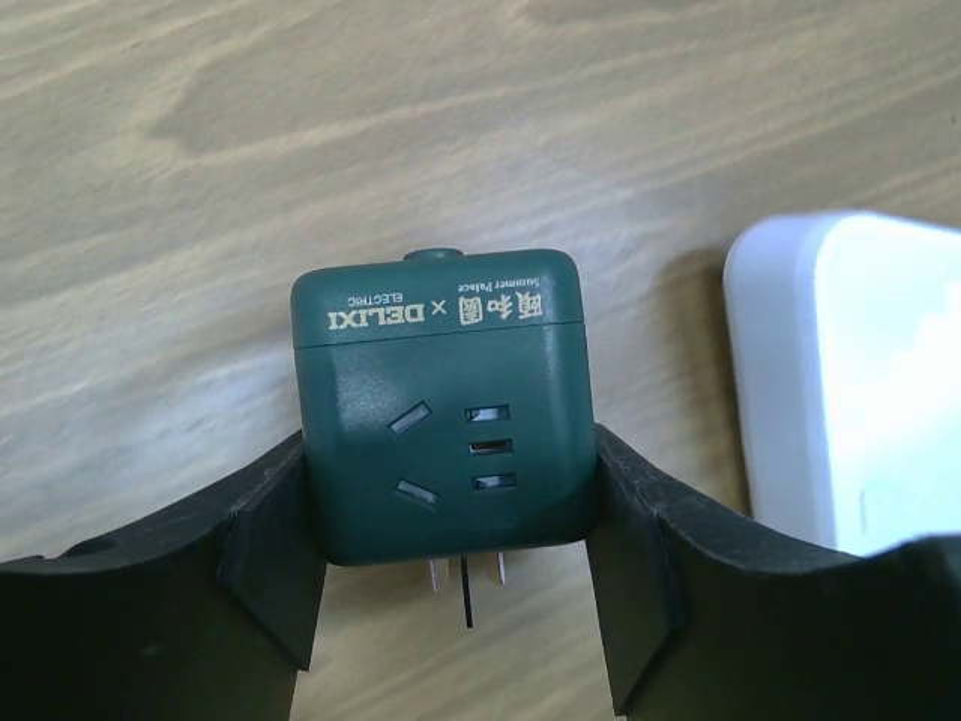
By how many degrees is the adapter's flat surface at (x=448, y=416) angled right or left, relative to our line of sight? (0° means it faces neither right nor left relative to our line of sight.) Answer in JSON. {"direction": "none", "degrees": 0}
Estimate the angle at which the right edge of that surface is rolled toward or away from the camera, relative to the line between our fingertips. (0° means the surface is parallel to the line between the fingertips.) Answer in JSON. {"direction": "away", "degrees": 4}
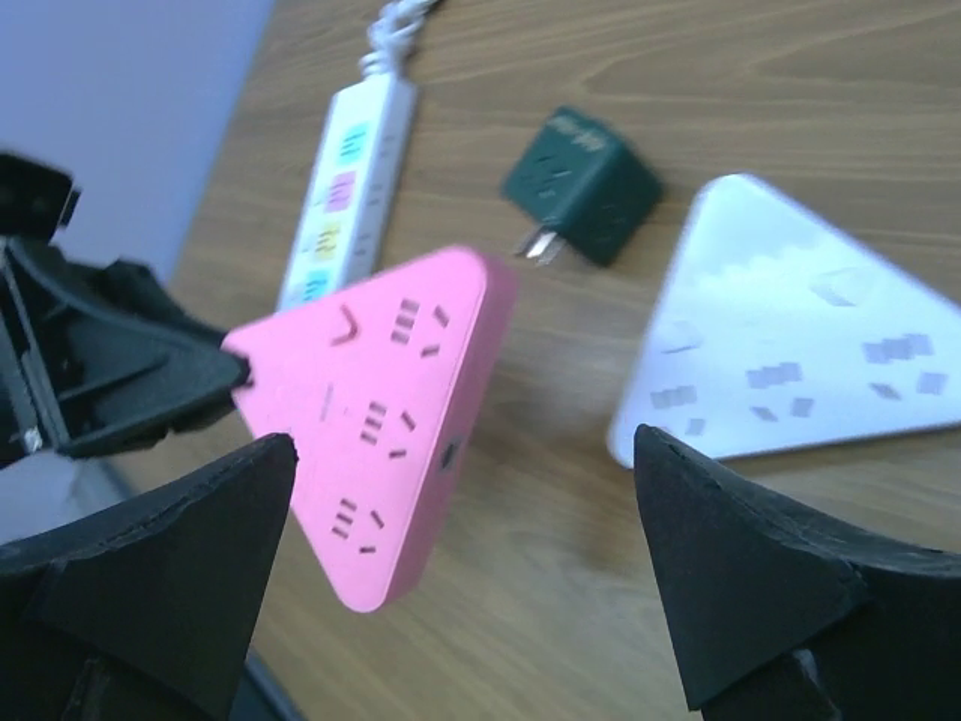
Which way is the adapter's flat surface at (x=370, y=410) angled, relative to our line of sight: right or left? left
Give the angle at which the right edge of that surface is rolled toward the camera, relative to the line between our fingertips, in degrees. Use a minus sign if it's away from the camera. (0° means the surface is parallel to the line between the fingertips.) 23
